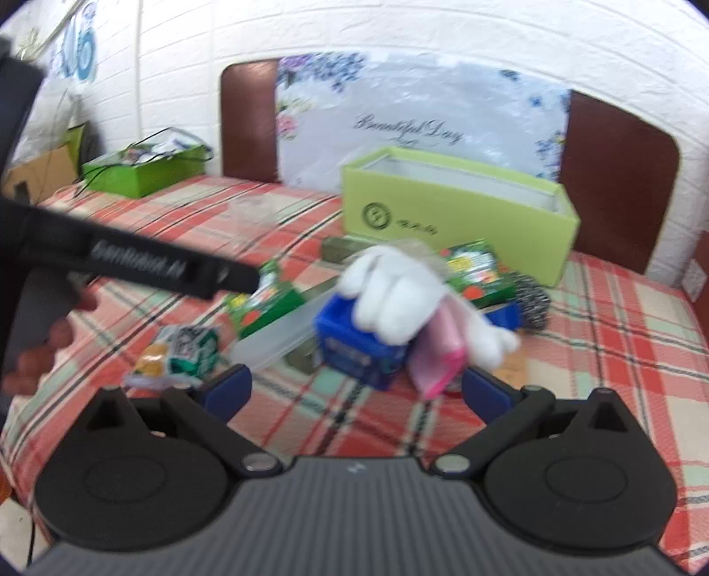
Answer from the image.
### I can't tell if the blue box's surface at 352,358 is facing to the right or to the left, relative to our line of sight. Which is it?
to the left

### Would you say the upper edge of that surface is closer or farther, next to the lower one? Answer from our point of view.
closer

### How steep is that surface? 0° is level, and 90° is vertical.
79°

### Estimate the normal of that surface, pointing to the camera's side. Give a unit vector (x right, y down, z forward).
x=-0.50, y=0.62, z=-0.60

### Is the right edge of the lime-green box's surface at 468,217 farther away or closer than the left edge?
closer

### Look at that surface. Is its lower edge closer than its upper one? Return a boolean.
false

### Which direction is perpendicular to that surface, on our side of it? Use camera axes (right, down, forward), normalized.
x=-0.43, y=0.54, z=-0.72

